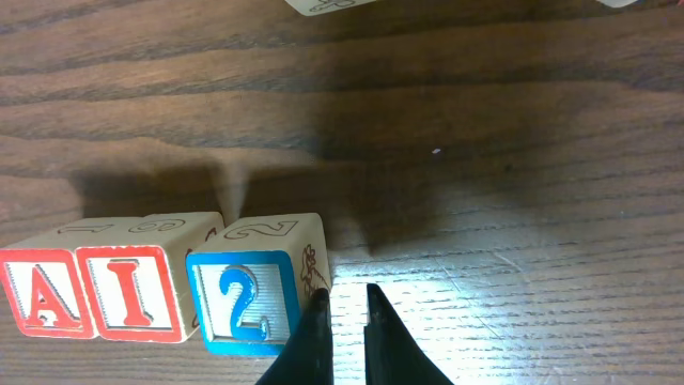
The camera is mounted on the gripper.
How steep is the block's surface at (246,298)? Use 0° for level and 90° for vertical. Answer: 2°.
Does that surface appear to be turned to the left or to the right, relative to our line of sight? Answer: To the left.
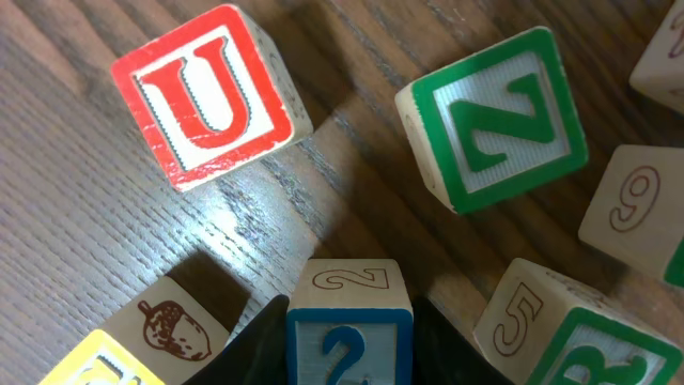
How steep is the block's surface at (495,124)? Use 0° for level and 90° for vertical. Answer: 1°.
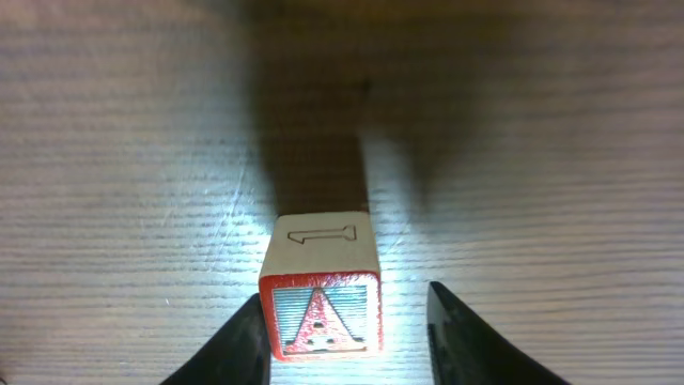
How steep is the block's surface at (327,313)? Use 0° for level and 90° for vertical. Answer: 6°.
